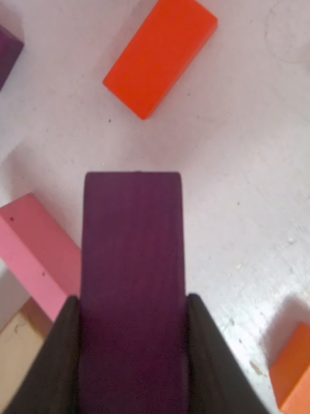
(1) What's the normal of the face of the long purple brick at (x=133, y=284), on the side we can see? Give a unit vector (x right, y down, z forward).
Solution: x=0.06, y=-0.05, z=-1.00
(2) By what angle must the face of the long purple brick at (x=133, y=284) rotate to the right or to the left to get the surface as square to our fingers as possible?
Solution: Turn it 1° right
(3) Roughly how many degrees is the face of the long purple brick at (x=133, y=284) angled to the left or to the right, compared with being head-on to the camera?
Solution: 0°
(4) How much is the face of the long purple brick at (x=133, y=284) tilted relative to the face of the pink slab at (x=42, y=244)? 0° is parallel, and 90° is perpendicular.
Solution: 63°
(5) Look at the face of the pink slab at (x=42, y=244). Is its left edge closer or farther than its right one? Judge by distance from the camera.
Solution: Closer
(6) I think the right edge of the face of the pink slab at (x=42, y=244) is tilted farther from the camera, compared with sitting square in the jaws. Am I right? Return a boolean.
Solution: True
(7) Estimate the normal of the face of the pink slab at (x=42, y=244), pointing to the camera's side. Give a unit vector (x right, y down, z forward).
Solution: x=0.69, y=-0.61, z=-0.39
